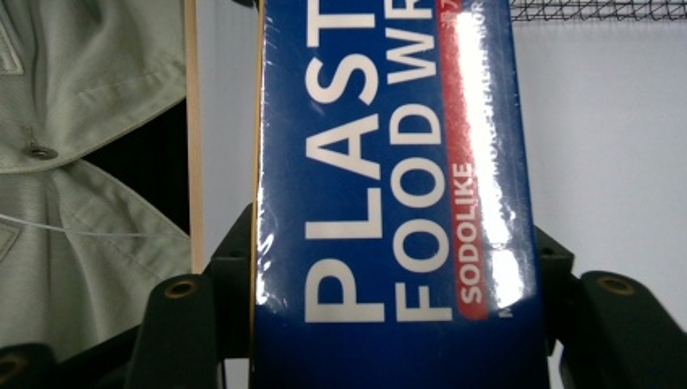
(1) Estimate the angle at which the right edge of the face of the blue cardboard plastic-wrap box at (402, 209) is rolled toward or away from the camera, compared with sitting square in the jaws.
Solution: 1 deg toward
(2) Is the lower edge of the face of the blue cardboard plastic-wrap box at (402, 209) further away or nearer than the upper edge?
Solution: nearer
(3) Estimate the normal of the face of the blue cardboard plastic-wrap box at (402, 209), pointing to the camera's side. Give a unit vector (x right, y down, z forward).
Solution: (0.00, -0.18, -0.98)
